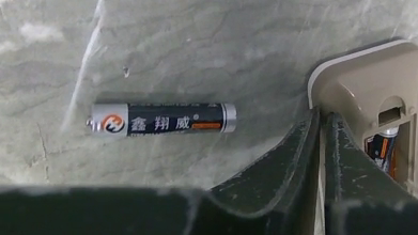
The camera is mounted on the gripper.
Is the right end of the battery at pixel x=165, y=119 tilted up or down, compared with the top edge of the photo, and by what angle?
2 degrees up

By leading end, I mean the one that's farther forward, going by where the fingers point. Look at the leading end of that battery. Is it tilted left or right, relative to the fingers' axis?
right

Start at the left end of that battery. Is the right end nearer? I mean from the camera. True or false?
false

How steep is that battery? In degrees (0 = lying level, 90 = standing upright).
0 degrees

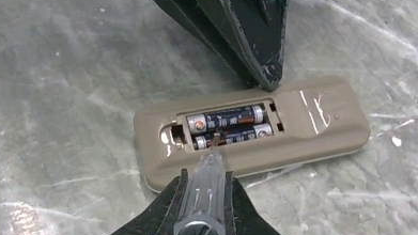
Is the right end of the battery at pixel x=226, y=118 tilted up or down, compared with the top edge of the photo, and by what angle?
10 degrees up

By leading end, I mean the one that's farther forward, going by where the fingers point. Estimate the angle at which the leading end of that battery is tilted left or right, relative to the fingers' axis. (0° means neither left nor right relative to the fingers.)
73 degrees right

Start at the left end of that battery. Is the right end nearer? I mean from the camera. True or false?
false

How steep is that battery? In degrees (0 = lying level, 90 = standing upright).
1 degree

